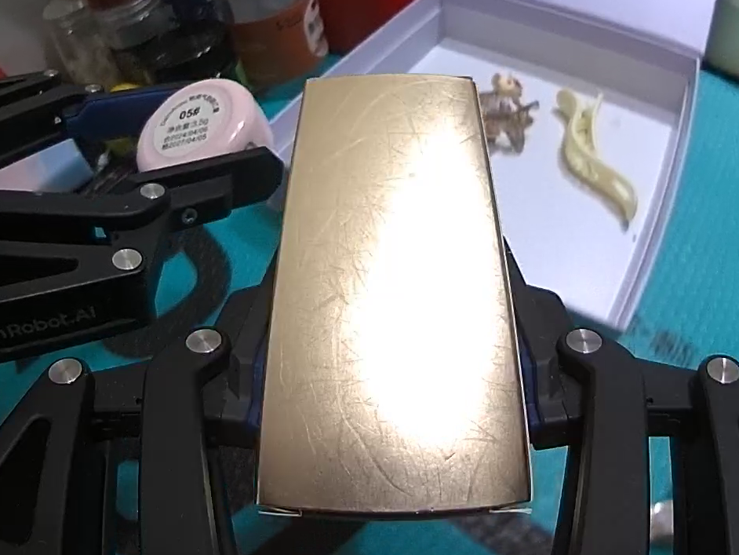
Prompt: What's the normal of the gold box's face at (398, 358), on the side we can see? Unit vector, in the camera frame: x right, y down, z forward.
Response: [-0.04, -0.42, -0.90]

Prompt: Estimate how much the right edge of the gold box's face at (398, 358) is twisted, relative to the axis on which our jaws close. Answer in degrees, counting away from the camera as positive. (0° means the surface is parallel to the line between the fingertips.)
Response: 0

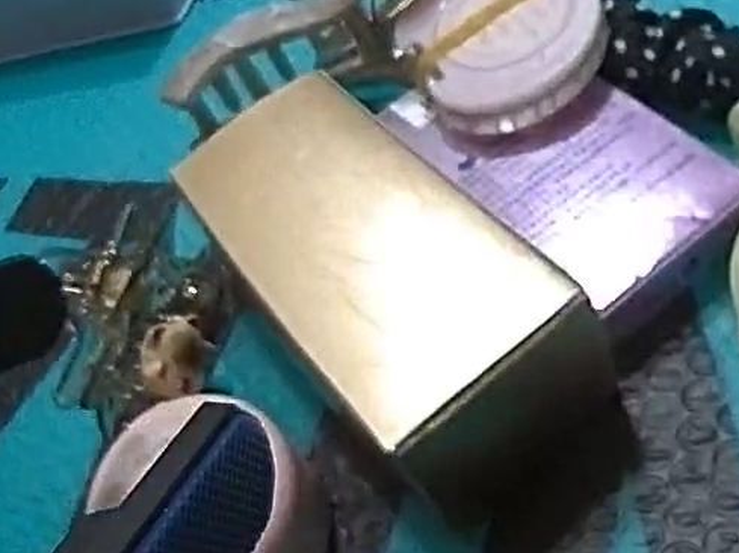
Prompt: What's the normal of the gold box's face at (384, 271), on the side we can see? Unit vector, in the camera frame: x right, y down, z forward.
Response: [-0.36, -0.59, -0.72]

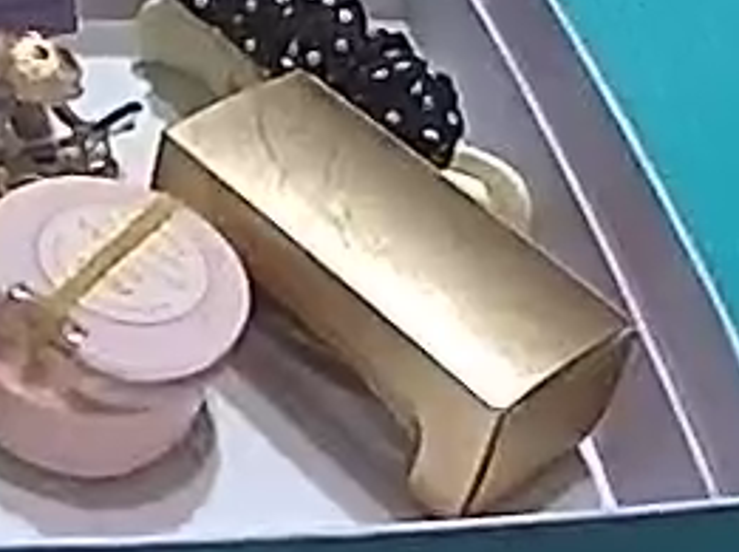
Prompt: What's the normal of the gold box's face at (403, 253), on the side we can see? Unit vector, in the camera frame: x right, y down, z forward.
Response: [0.20, -0.73, -0.65]

